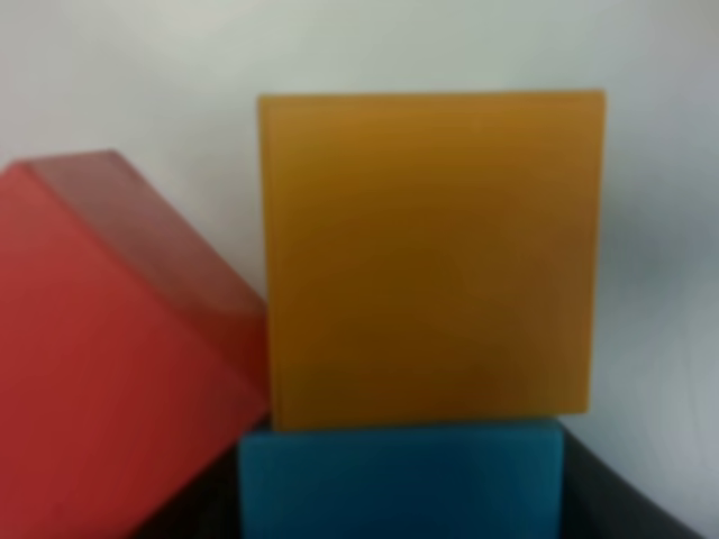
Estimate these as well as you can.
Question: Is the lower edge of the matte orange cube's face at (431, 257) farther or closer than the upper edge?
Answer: farther

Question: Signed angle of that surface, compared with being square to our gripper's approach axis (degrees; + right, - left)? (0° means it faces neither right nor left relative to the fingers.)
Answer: 6

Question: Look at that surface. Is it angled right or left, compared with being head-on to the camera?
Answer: right

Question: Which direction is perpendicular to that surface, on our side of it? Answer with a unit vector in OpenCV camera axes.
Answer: x=0.13, y=0.23, z=-0.96

